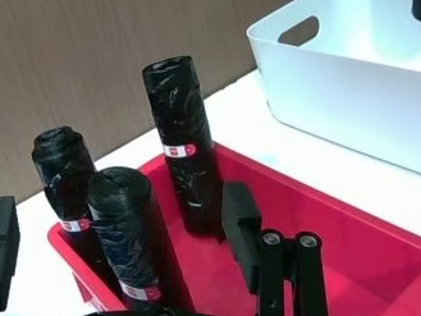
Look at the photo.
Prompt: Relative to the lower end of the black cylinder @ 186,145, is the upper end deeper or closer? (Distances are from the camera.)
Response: Closer

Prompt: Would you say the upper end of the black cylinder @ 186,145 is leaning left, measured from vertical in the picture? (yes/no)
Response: Yes

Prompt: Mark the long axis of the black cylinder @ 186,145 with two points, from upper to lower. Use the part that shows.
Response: 167,59 and 206,238

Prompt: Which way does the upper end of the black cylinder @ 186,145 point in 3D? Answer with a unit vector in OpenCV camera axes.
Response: (-0.16, -0.86, -0.49)

